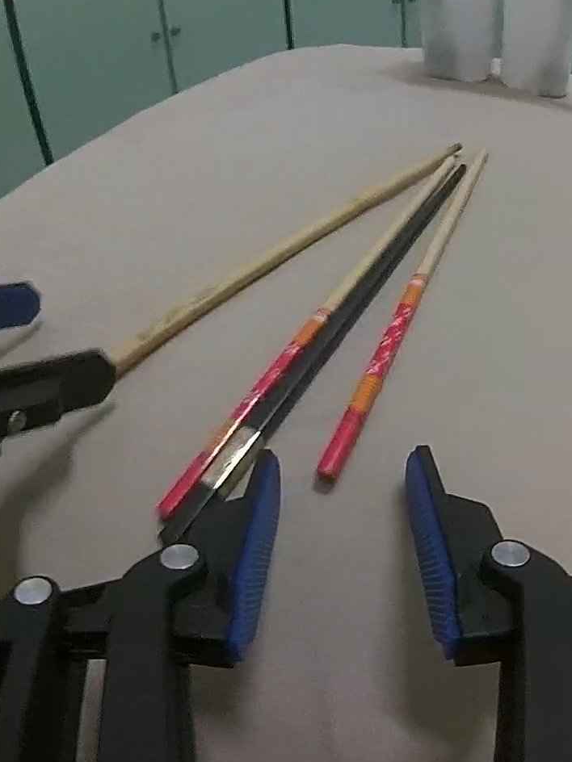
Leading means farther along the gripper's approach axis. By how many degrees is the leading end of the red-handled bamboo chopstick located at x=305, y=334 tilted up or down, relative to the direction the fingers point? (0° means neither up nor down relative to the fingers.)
Up by 30°.
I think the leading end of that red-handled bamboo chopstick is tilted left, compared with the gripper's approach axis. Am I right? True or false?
False.
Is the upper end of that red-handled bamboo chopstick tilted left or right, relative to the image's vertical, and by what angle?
Right by 40°.
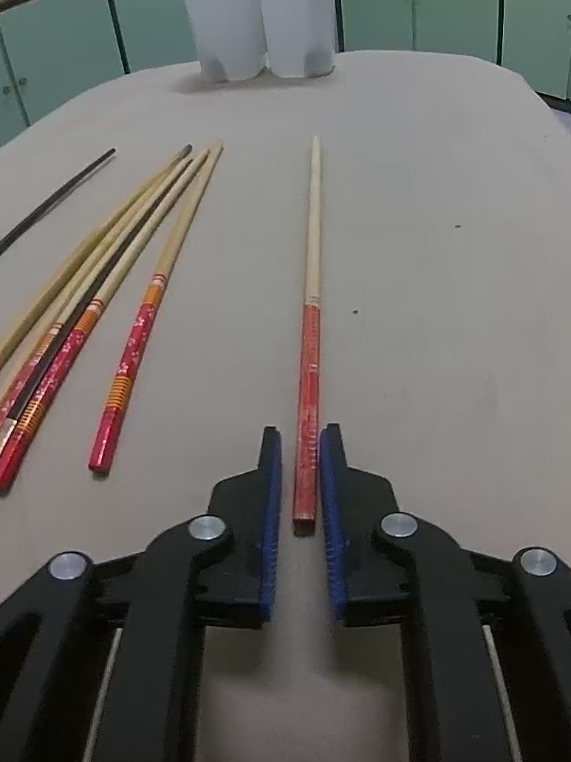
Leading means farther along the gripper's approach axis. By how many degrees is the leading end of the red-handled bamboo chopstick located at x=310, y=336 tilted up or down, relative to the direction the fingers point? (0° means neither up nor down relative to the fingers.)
Up by 31°.
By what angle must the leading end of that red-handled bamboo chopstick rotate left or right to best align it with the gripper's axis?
Turn it left by 3°.
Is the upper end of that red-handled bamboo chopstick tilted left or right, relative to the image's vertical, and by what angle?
Right by 2°.
